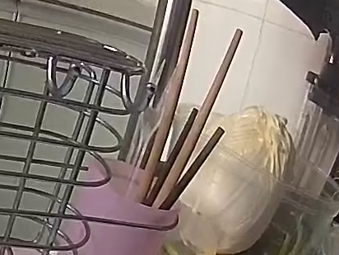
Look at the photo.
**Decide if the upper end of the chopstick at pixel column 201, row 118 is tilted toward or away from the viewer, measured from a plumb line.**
Away.

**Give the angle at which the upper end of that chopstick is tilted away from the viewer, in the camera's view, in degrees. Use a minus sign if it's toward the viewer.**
17

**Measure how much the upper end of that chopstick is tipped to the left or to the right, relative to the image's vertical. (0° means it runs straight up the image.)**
25° right.

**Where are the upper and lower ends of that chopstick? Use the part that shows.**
column 240, row 29 and column 157, row 206

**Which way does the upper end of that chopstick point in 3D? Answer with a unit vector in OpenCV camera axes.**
(0.47, -0.85, 0.24)

